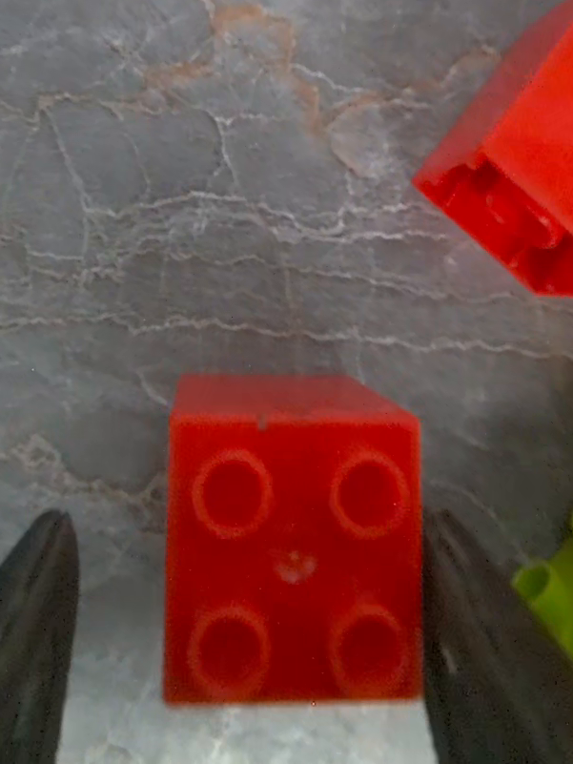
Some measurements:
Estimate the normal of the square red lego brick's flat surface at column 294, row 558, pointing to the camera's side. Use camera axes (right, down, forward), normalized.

(0.15, 0.10, -0.98)

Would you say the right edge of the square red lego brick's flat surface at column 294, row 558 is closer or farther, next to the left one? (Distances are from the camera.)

Farther.

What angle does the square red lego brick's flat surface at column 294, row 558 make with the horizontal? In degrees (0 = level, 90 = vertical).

3°.

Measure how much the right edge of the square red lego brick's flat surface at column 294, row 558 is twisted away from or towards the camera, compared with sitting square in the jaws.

Away by 4°.

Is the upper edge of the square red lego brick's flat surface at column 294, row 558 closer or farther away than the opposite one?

Closer.

